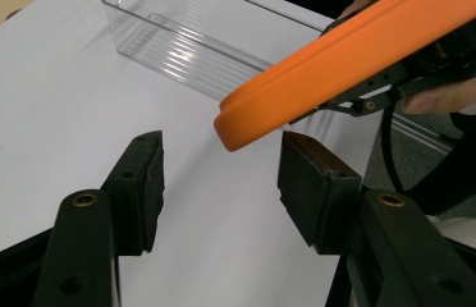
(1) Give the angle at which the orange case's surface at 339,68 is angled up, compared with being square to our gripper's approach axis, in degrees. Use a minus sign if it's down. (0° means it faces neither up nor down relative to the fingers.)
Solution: 6
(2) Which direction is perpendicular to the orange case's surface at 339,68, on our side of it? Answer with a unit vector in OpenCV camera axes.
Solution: x=-0.01, y=0.20, z=-0.98
